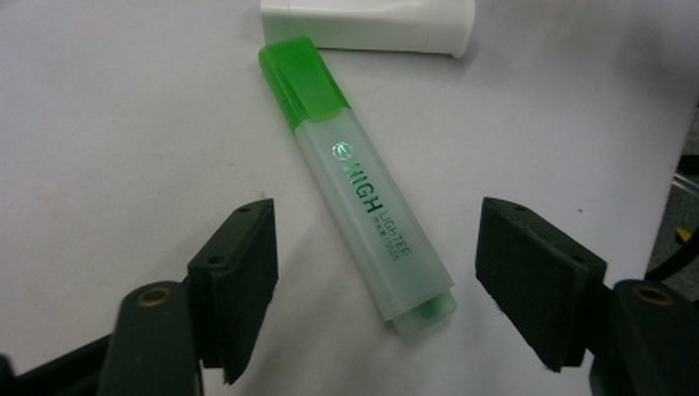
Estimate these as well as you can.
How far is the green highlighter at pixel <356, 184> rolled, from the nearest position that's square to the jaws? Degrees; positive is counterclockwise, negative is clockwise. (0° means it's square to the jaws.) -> 30
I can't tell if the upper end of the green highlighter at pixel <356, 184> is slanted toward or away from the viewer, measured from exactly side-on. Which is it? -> away
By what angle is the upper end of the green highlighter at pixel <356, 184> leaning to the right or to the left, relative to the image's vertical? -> 27° left
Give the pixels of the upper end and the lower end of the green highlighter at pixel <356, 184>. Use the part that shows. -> <282, 38> and <428, 327>
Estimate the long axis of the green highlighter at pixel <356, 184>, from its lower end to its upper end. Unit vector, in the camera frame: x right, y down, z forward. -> [-0.42, -0.85, 0.32]
